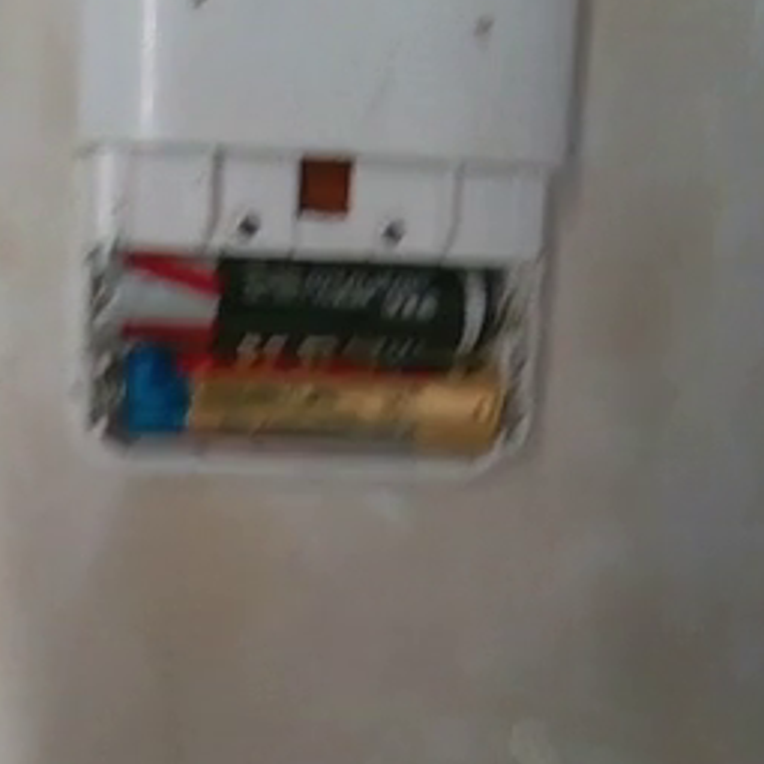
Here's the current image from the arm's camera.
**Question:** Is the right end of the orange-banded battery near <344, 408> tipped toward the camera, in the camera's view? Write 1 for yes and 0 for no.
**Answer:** 0

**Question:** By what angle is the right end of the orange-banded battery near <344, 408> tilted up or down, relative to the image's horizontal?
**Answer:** down by 3 degrees

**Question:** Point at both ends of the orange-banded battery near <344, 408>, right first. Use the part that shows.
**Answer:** <504, 417> and <188, 399>

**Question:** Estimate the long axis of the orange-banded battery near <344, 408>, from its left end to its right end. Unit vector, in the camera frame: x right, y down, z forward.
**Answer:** (0.96, 0.06, 0.28)

